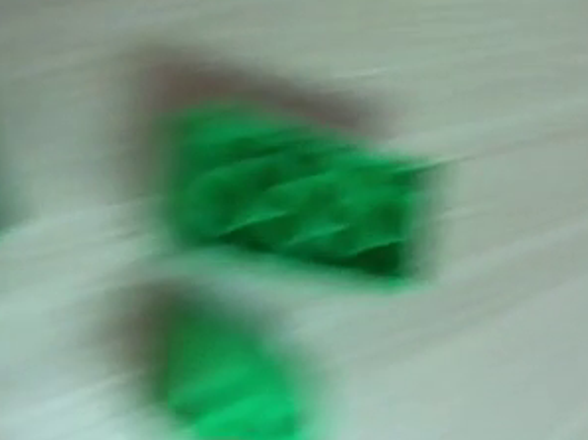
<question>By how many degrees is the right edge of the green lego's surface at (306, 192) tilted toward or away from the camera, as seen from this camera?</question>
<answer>away from the camera by 27°</answer>
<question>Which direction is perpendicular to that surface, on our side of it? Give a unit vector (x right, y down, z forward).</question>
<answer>x=0.45, y=0.10, z=-0.89</answer>
